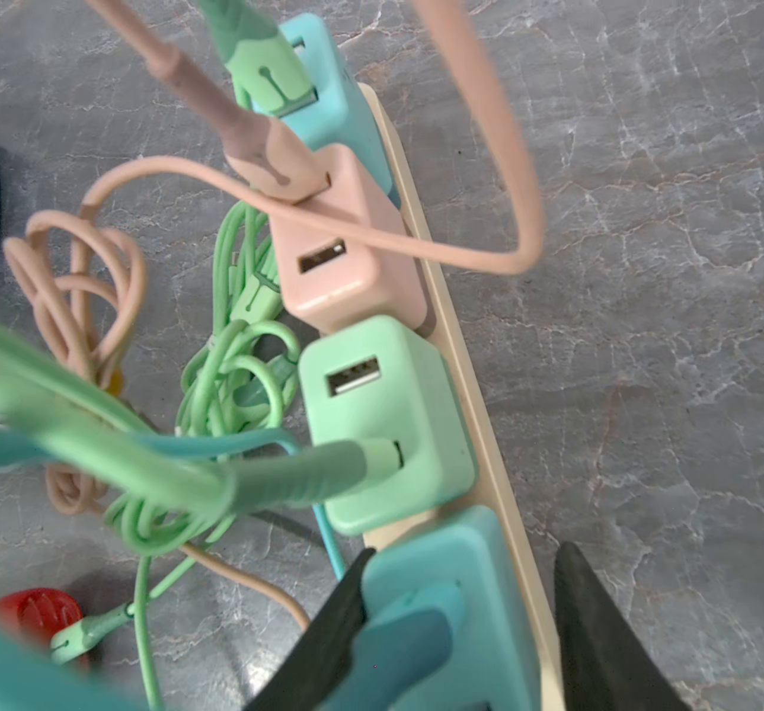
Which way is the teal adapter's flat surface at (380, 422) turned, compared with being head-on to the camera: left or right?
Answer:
Left
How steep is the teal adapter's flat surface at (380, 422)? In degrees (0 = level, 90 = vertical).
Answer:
5 deg
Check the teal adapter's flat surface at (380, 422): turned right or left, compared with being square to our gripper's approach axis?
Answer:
Left
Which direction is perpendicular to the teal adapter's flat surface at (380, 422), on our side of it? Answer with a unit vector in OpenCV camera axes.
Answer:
(-0.31, -0.23, -0.92)
